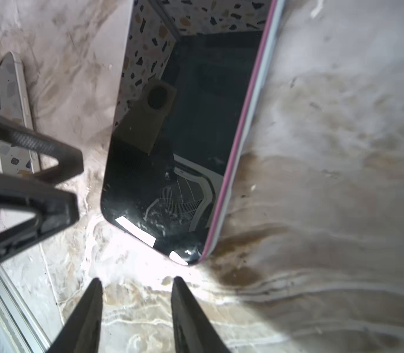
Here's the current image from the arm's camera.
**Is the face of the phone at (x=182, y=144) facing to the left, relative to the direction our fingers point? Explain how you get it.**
Normal (right, down, forward): x=-0.23, y=0.02, z=-0.97
Fingers: x=-0.29, y=-0.46, z=0.84
Result: yes

